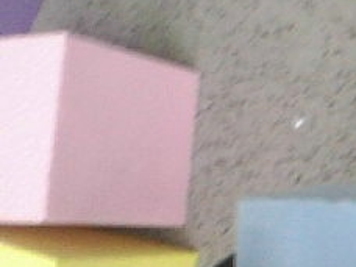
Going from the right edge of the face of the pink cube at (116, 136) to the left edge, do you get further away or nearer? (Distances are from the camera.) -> nearer
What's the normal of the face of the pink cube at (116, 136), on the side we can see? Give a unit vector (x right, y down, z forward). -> [0.75, -0.01, -0.66]
